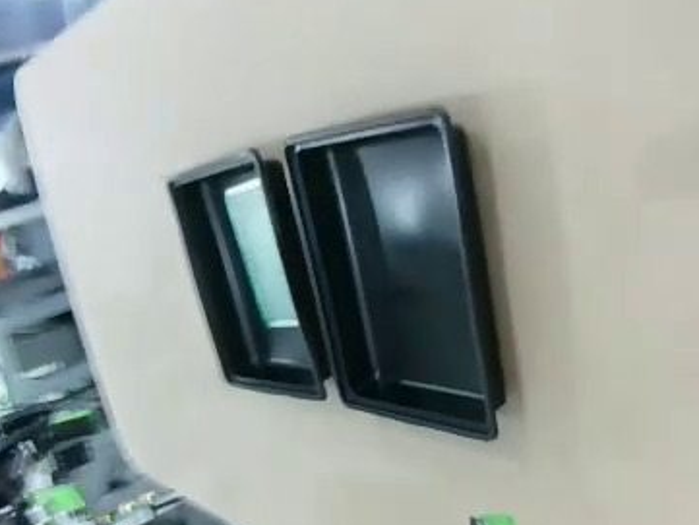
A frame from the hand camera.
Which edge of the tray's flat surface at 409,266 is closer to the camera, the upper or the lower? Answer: the upper edge
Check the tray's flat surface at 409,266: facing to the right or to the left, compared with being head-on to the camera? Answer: to the left
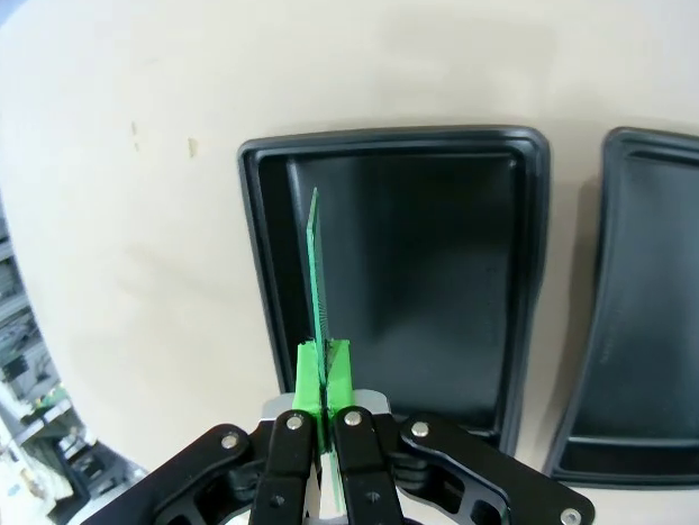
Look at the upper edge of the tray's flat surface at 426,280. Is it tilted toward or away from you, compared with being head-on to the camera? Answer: toward me
